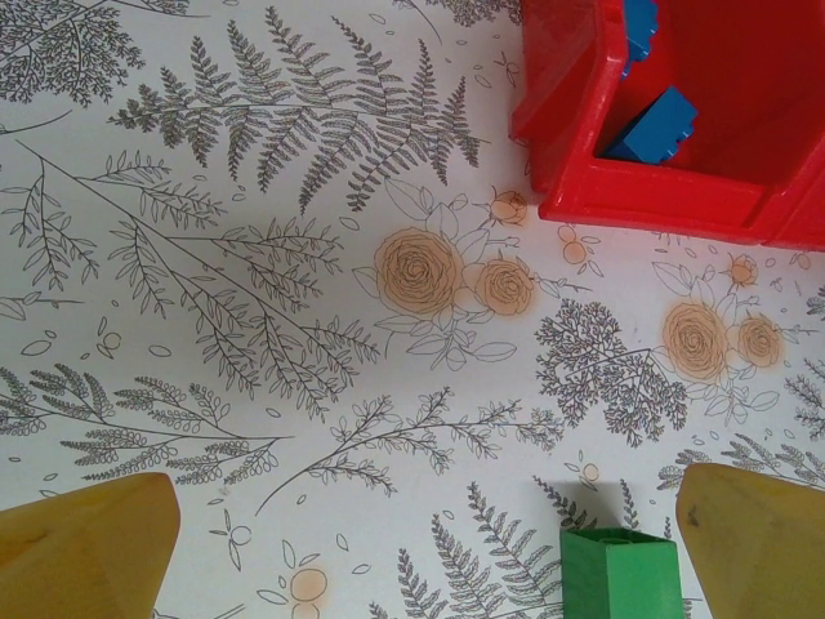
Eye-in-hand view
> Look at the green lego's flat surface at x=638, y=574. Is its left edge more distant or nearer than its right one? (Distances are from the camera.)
nearer
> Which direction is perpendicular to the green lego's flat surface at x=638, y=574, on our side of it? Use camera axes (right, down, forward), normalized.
x=0.24, y=-0.22, z=-0.95
